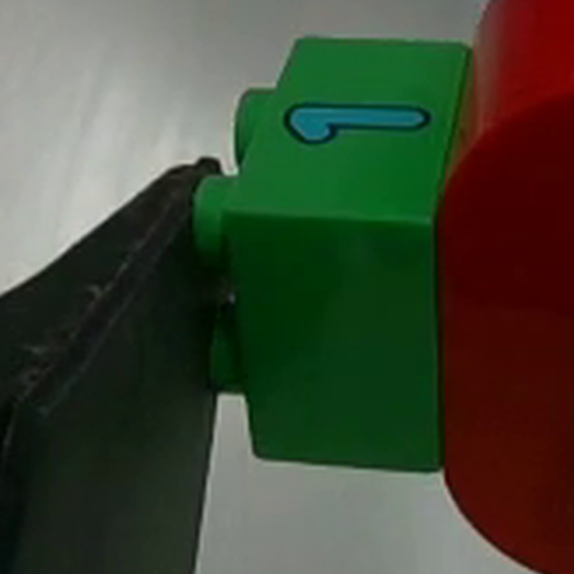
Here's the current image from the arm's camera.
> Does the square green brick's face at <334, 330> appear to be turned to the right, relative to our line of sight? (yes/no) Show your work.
Normal (right, down, forward): [-0.27, 0.61, -0.75]
Result: no
